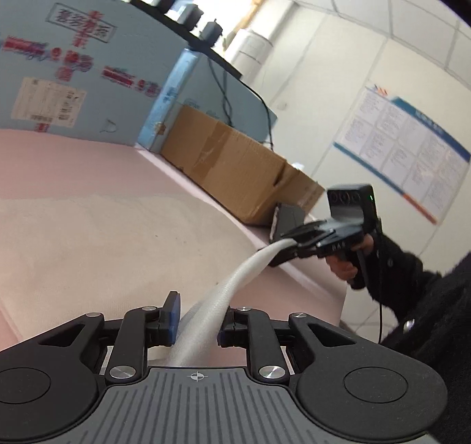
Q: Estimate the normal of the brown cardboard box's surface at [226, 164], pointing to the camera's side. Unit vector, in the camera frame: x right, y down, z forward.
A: x=-0.56, y=0.00, z=-0.83
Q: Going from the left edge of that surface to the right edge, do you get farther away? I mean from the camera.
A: Nope.
